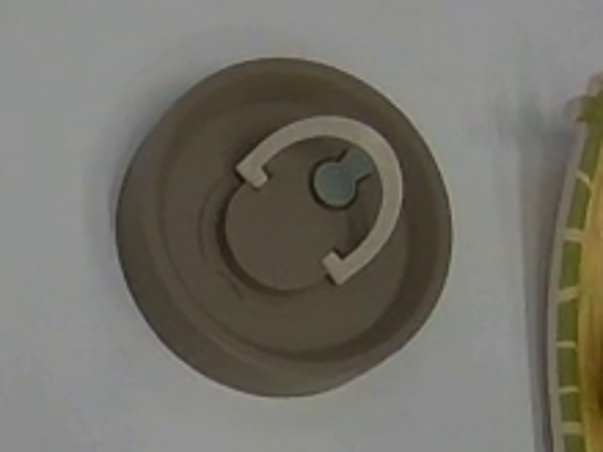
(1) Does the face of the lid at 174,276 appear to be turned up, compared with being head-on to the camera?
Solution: Yes.
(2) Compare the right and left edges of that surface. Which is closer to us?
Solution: The left edge.
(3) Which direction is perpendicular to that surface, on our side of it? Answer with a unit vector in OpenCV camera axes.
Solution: [0.51, -0.38, -0.77]
